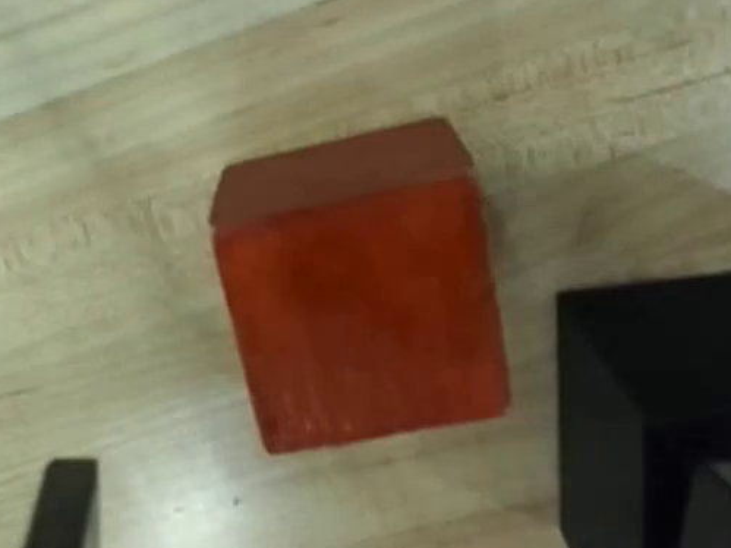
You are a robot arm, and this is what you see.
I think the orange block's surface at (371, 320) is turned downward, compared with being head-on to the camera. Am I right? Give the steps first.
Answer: Normal (right, down, forward): x=0.04, y=0.35, z=-0.94
Result: yep
